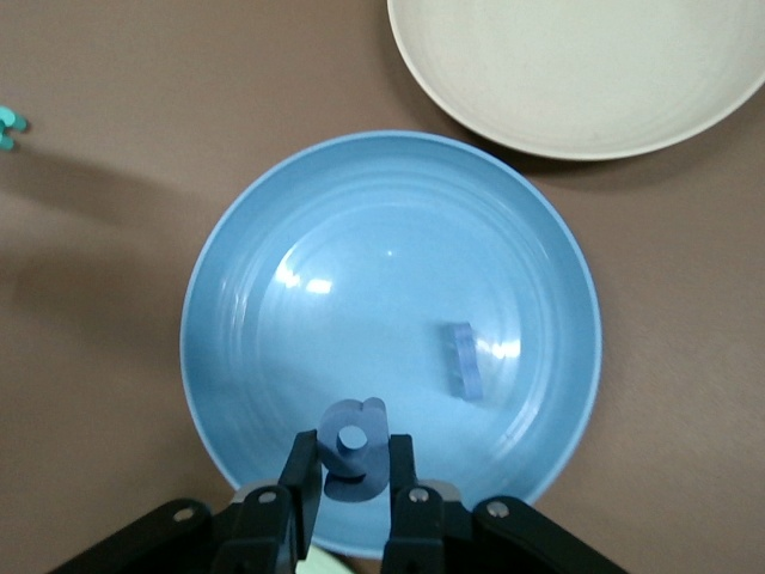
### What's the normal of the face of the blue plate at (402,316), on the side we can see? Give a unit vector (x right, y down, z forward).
(-0.13, -0.13, -0.98)

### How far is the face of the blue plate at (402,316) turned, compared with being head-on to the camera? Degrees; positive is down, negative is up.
-4

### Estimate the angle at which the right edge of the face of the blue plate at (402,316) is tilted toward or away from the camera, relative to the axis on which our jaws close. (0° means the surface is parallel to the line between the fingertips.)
toward by 7°

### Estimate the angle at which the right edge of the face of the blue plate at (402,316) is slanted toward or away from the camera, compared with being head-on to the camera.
toward by 5°

